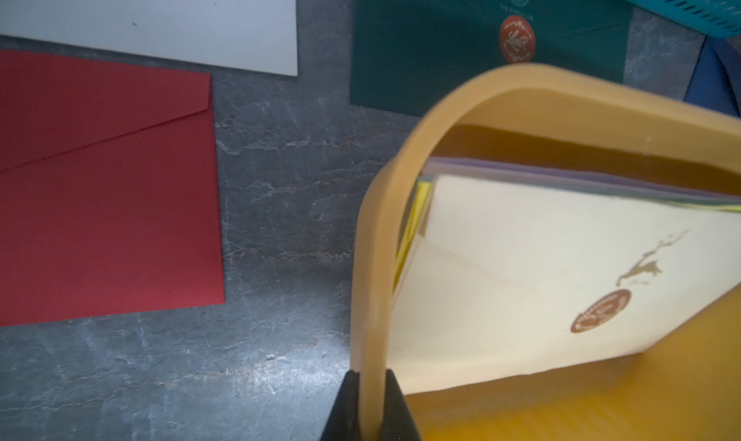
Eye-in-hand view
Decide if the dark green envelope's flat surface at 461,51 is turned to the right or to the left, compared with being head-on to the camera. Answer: Right.
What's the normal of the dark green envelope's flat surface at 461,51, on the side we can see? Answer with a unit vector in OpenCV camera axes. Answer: (0.29, 0.06, -0.96)
